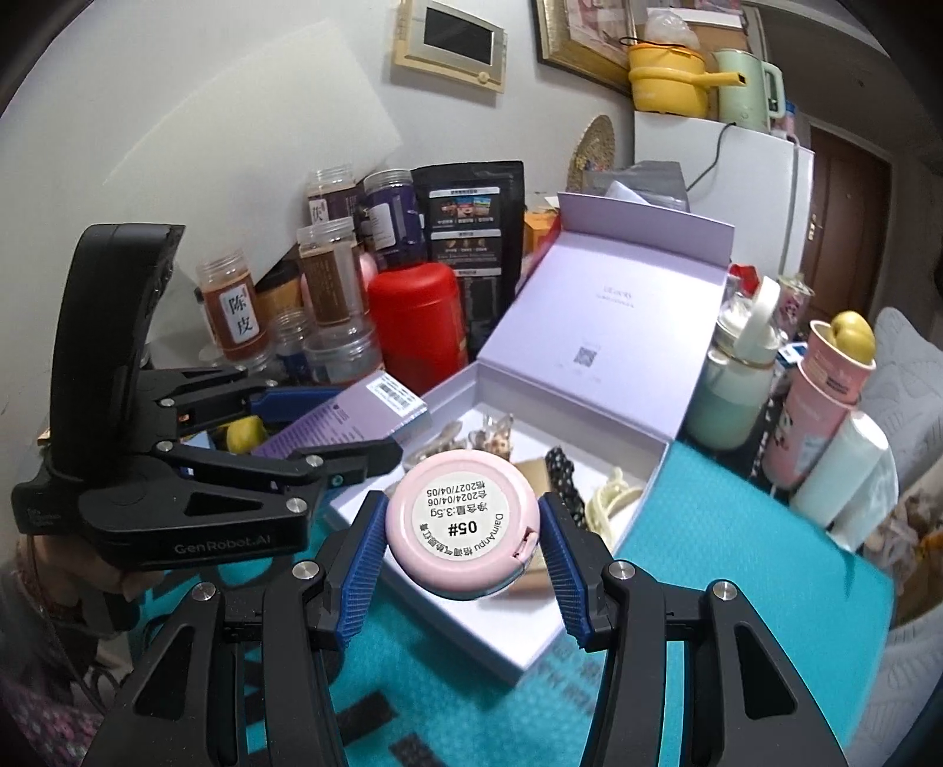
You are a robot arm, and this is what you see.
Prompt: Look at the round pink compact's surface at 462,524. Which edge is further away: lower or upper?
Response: Upper.

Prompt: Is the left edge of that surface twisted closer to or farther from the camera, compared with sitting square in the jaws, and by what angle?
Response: 6° farther.

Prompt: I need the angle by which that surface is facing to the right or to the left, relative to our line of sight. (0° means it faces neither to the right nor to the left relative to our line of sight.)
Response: 6° left.

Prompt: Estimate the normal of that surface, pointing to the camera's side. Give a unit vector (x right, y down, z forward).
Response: [-0.08, -0.66, -0.74]

